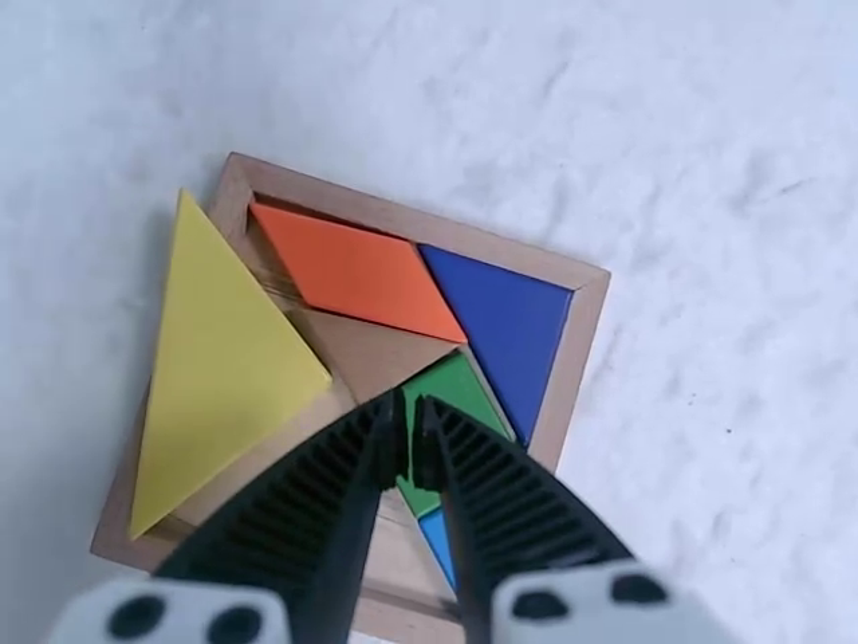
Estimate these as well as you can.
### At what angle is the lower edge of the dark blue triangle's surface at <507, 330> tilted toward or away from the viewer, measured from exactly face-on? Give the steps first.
Normal (right, down, forward): [0.05, -0.04, -1.00]
Result: 1 deg toward

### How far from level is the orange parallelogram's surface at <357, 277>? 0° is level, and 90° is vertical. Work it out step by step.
Normal (right, down, forward): [0.05, -0.03, -1.00]
Up: [0.05, -0.05, -1.00]
Result: 1 deg

